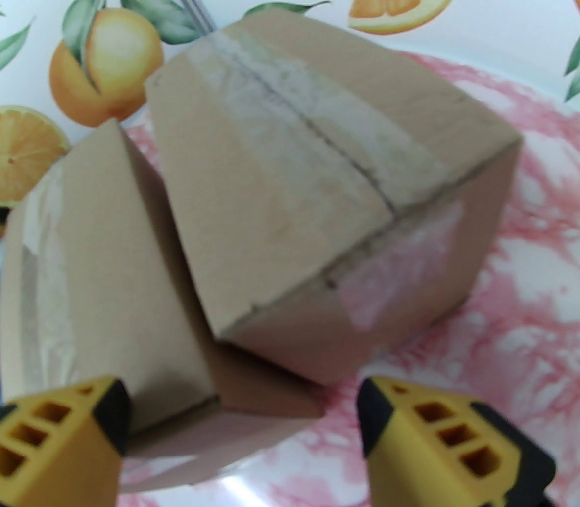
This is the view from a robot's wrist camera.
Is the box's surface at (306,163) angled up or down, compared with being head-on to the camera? Up.
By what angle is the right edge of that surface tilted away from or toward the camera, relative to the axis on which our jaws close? 26 deg toward the camera.
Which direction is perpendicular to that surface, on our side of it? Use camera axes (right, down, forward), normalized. [-0.34, -0.44, -0.83]
